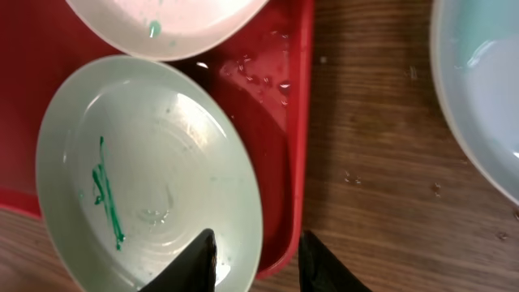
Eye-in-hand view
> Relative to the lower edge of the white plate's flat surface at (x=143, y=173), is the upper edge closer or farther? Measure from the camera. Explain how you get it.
Normal (right, down, forward): (-0.32, 0.23, -0.92)
Result: Closer
